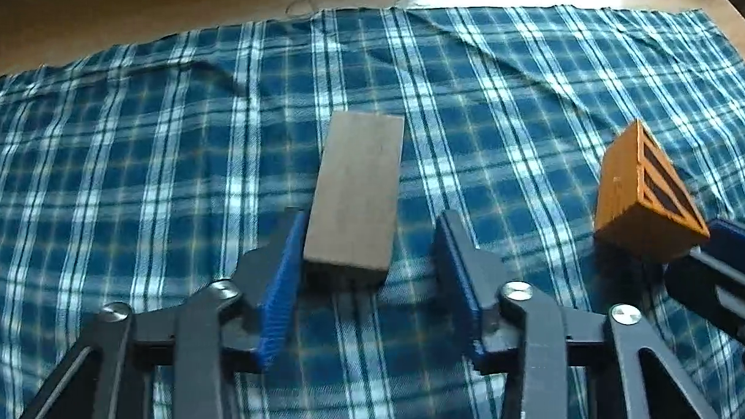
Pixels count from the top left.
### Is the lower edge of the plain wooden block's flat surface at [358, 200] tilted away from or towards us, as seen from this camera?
Towards.

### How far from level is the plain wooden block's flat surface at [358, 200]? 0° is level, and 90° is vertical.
3°.

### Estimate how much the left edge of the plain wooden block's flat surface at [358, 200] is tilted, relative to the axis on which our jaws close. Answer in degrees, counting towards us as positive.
0

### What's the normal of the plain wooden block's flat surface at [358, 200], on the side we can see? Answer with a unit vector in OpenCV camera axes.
[0.03, -0.36, -0.93]

